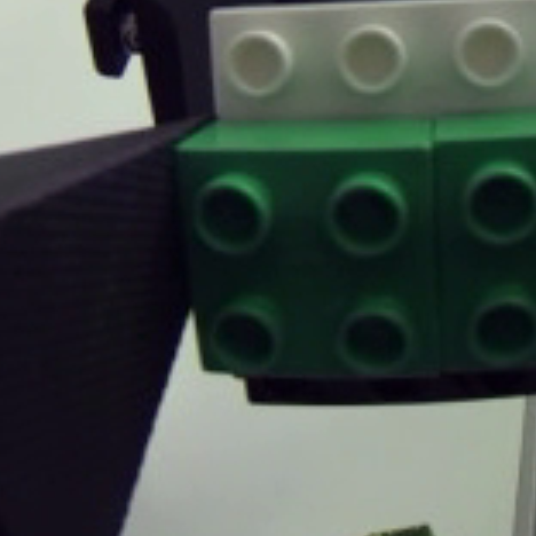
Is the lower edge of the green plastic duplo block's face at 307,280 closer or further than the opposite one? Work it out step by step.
Normal (right, down, forward): (-0.20, 0.35, -0.92)
Result: further
